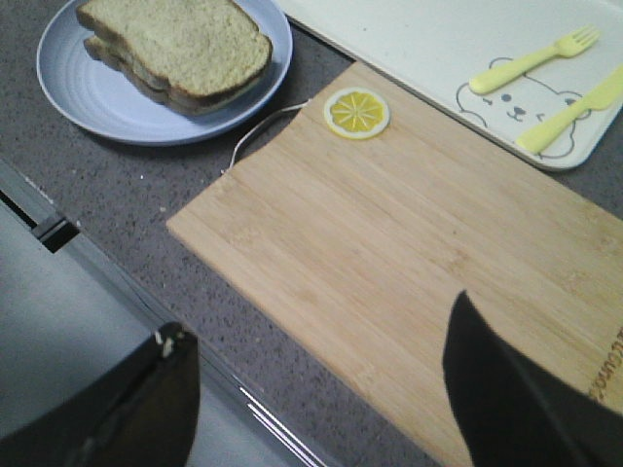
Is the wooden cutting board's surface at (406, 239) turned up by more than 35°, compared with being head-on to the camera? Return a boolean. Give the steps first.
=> Normal (right, down, forward): [0.04, -0.45, -0.89]
Result: false
